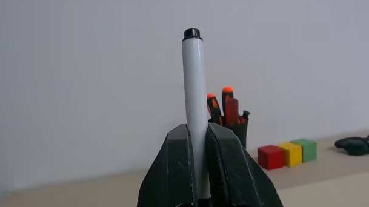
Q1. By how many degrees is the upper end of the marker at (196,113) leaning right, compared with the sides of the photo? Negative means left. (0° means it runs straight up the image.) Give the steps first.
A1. Ends: upper (191,28); lower (202,198)
Result: -4

